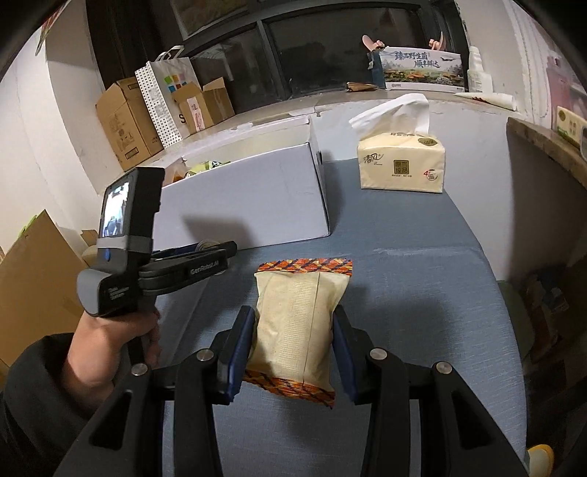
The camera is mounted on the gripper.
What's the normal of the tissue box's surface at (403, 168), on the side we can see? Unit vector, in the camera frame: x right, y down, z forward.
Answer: [-0.39, 0.65, -0.66]
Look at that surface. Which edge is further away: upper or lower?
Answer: lower
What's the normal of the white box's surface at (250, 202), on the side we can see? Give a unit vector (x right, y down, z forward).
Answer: [-0.07, 0.64, -0.76]
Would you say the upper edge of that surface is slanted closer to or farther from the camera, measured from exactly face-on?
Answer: closer
